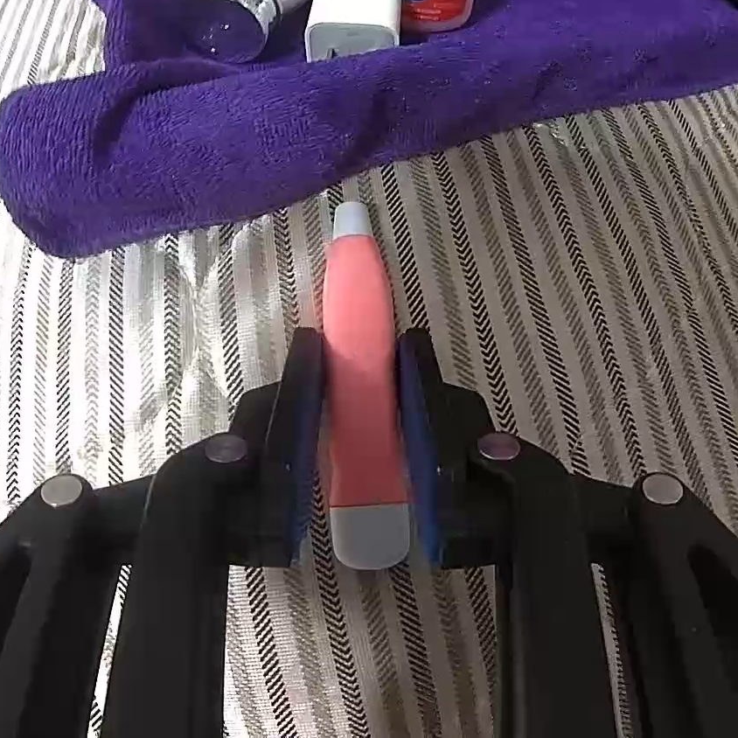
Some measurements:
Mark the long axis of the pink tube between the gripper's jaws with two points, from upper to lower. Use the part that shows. <350, 202> and <371, 569>
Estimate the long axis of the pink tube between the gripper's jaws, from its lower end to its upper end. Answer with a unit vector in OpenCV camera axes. x=-0.06, y=-0.98, z=0.17
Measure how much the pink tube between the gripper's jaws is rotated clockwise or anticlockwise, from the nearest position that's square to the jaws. anticlockwise by 4 deg
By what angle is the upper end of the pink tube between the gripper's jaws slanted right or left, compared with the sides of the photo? left by 3 deg
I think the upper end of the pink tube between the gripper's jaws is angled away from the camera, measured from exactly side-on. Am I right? yes
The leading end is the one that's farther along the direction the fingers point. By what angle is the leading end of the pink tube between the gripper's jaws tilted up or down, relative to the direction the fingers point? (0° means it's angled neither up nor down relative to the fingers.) up by 48 deg
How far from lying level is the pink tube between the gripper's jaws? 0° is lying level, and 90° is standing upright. 3 deg
